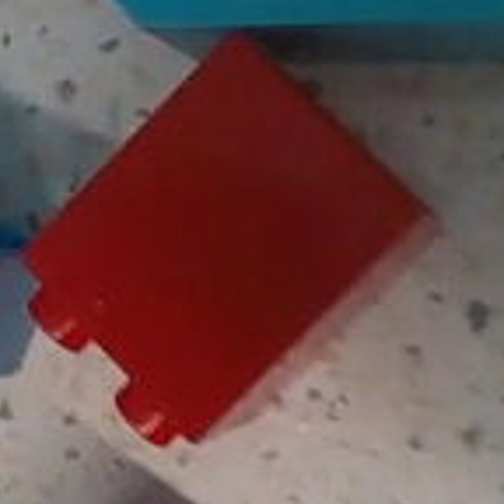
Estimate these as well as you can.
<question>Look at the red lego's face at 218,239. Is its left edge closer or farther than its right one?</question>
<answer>farther</answer>
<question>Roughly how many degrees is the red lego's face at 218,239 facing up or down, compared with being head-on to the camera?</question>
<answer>0 degrees</answer>
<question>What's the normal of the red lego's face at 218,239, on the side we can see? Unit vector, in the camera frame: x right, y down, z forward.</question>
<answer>[-0.18, 0.01, -0.98]</answer>
